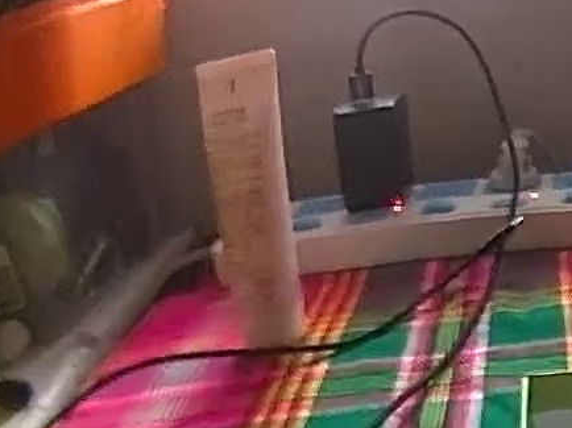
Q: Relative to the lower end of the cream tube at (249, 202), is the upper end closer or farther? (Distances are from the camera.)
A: Closer
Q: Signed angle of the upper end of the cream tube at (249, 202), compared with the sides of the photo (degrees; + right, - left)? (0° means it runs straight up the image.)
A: -8
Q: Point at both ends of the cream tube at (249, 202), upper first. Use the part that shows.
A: (234, 55) and (274, 349)
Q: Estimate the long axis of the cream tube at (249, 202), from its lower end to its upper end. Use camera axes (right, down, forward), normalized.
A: (-0.18, -0.97, -0.19)
